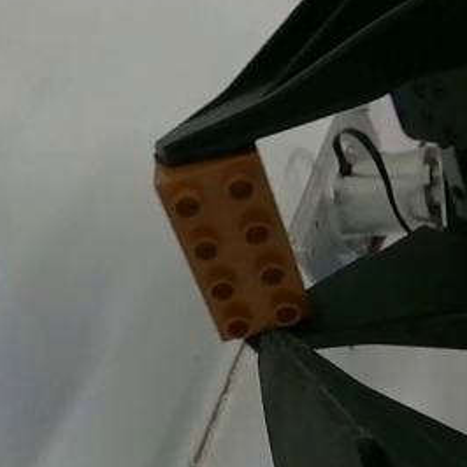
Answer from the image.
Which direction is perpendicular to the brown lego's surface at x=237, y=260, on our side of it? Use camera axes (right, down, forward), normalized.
x=0.13, y=0.48, z=-0.87

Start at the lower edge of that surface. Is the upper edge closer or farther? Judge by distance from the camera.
closer

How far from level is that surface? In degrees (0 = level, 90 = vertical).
58°

